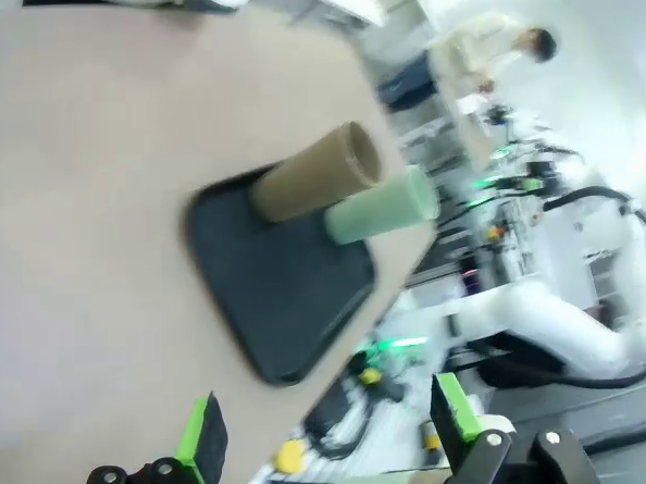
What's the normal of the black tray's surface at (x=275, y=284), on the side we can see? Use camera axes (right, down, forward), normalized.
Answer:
x=0.78, y=-0.30, z=-0.56
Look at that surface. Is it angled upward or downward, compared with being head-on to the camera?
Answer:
Up.
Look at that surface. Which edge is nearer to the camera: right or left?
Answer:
Left.
